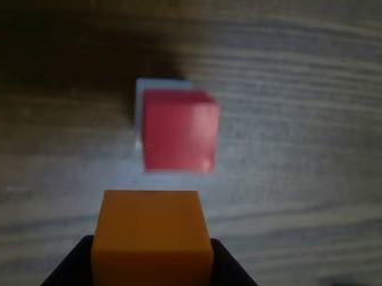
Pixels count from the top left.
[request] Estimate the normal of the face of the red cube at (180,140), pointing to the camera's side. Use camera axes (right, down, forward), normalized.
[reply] x=0.11, y=0.31, z=-0.94
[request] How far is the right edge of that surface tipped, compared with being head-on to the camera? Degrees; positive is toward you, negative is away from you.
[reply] -5
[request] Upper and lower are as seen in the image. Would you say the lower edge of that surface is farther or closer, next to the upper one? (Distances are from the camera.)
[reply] farther
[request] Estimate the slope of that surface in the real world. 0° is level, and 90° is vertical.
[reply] 3°
